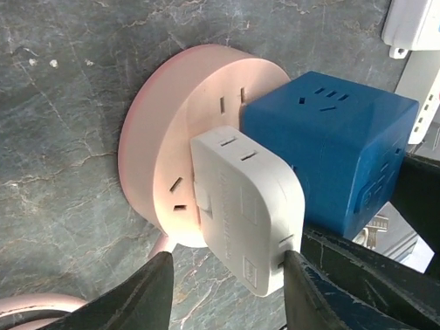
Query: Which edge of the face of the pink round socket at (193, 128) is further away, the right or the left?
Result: The right edge
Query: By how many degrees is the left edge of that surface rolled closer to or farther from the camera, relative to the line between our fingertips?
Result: Closer to the camera by 44 deg
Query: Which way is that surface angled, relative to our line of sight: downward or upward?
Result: Downward
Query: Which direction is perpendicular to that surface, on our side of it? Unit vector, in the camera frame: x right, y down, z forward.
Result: x=0.68, y=0.35, z=-0.64
